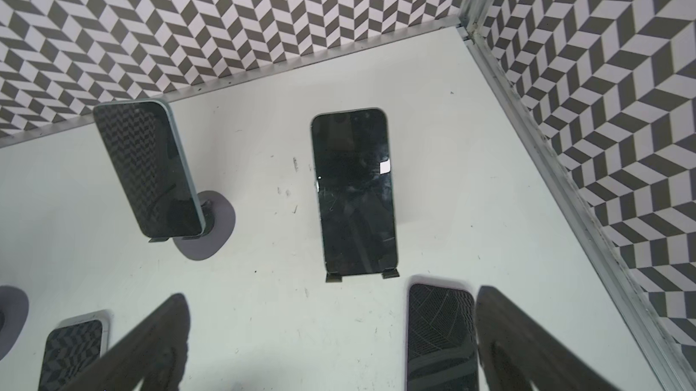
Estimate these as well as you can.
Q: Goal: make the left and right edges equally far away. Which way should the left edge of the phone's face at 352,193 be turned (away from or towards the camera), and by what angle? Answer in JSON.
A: {"turn": "away", "degrees": 2}
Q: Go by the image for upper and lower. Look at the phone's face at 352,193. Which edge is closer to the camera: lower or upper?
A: Upper.
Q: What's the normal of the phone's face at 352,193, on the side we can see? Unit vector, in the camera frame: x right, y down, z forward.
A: x=0.01, y=0.29, z=-0.96
